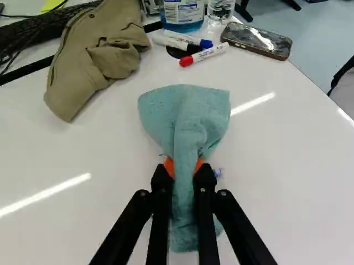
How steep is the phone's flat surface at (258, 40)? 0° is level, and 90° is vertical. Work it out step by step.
Normal (right, down, forward): [-0.04, -0.40, -0.92]
Up: [-0.04, -0.42, -0.91]
Result: 1°.
